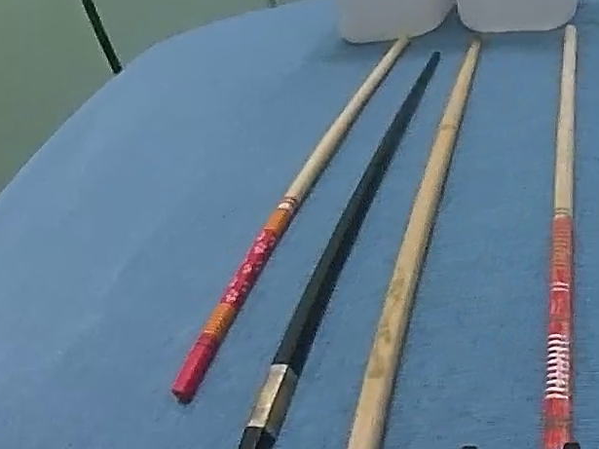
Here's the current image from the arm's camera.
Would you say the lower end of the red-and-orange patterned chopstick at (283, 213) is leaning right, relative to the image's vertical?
no
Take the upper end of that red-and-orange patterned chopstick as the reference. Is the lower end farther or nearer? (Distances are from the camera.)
nearer
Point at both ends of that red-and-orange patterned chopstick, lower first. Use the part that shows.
(180, 401) and (406, 37)
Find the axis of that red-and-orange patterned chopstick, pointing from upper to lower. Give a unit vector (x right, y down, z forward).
[-0.39, 0.66, -0.65]
